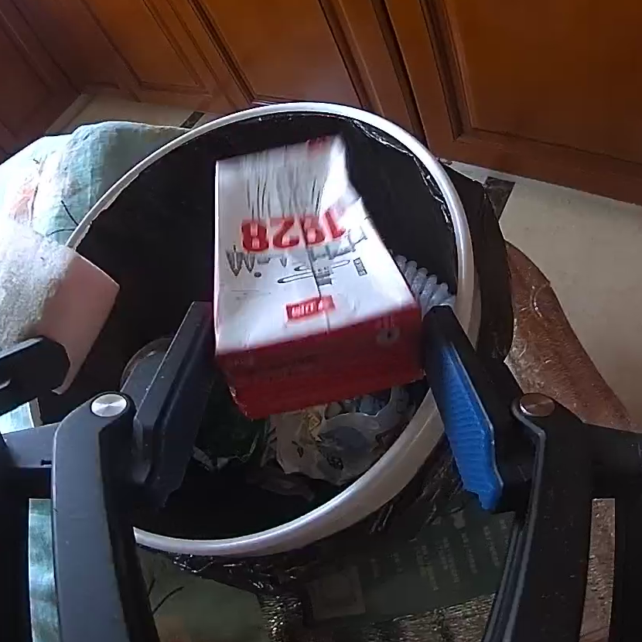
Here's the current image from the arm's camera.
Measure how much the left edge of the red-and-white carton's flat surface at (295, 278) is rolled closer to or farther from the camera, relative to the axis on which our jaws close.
farther by 10°
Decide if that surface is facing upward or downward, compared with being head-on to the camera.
up
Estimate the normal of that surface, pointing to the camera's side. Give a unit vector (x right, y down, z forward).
[-0.17, -0.54, -0.82]
